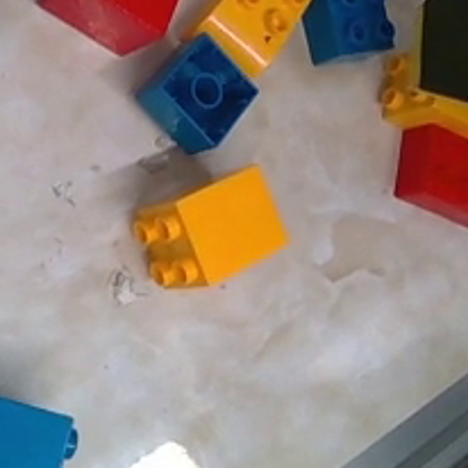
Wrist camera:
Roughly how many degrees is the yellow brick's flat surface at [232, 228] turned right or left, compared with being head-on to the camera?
33° right

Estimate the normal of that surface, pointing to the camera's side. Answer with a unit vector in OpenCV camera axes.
x=0.54, y=-0.07, z=-0.84

